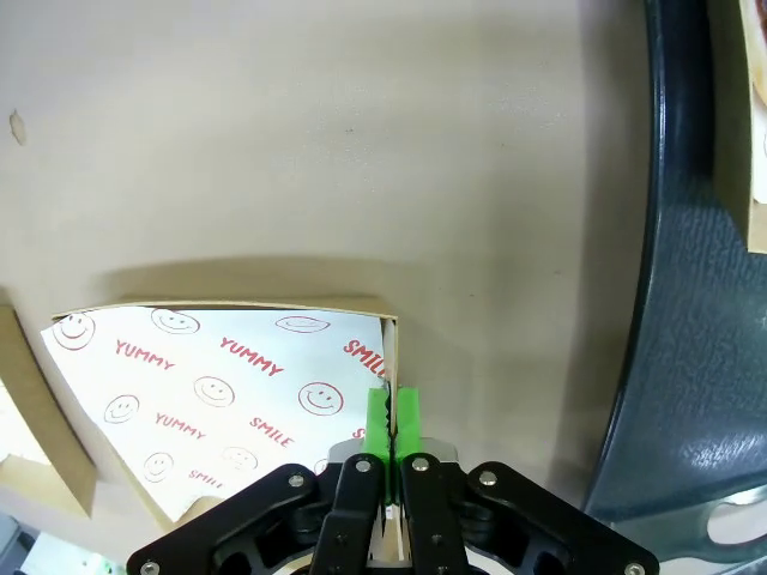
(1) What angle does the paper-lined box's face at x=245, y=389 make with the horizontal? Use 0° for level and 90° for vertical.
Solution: 5 deg
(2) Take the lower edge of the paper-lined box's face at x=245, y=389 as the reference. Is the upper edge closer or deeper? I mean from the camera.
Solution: Closer
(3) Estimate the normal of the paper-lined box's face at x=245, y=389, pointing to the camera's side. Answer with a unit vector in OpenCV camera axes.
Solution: (-0.03, 0.49, -0.87)
